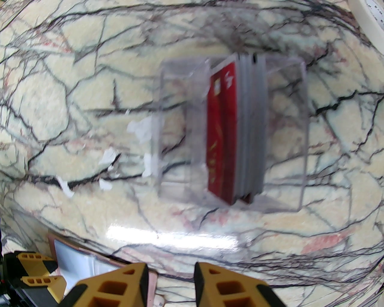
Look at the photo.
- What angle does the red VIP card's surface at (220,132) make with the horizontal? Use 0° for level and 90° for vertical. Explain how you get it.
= Normal (right, down, forward): [-0.94, 0.01, -0.33]
Up: [-0.08, 0.07, -0.99]
Result: 66 degrees
